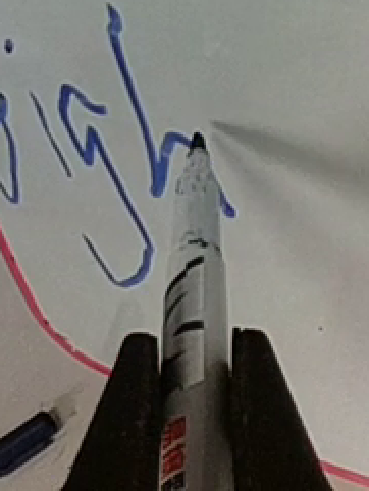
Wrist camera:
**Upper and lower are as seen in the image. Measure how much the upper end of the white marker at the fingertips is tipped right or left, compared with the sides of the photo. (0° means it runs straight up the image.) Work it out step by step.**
Ends: upper column 198, row 135; lower column 195, row 490
Result: 0 degrees.

